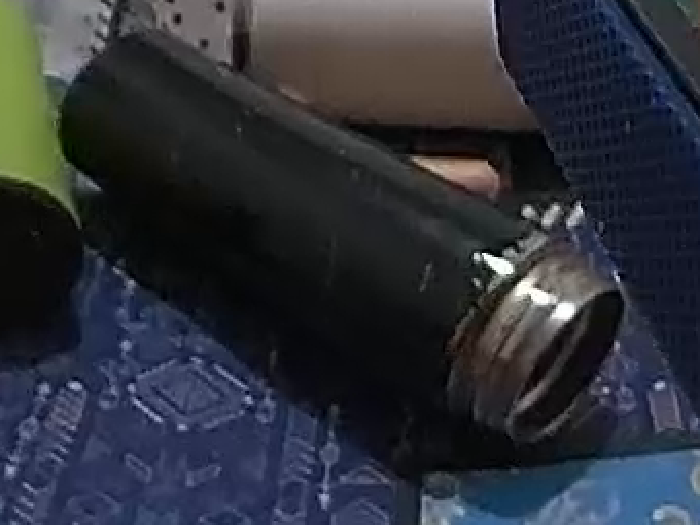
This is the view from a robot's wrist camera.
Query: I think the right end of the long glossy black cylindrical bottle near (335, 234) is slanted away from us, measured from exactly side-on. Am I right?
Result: No
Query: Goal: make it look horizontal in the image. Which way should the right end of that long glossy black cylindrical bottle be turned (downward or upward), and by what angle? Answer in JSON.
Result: {"turn": "up", "degrees": 32}
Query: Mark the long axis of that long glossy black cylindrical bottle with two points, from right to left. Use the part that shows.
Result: (589, 385) and (85, 68)
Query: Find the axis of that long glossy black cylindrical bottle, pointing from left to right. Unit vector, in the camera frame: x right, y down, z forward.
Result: (0.71, 0.48, -0.52)
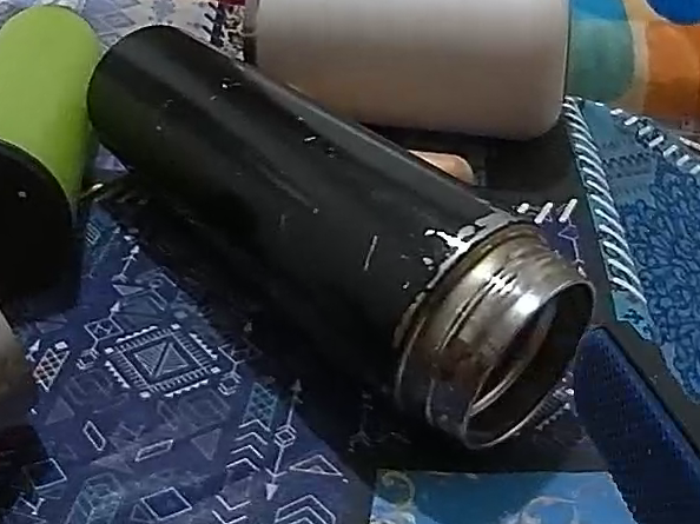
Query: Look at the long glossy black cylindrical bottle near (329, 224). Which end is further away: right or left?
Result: Left
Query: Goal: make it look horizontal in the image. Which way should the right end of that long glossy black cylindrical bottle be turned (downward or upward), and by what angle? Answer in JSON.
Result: {"turn": "up", "degrees": 37}
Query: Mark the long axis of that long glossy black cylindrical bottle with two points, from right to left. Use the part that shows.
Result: (554, 390) and (105, 53)
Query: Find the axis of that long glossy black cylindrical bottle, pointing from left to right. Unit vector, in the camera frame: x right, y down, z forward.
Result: (0.64, 0.50, -0.58)
